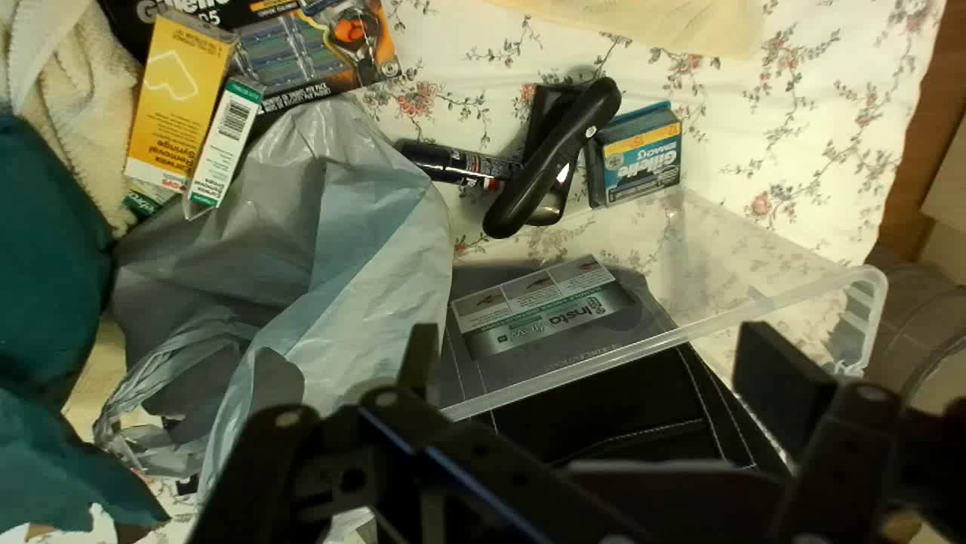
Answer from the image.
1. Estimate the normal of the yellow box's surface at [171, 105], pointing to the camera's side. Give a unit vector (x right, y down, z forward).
x=0.21, y=0.51, z=-0.84
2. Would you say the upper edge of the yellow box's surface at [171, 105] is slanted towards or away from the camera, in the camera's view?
towards the camera
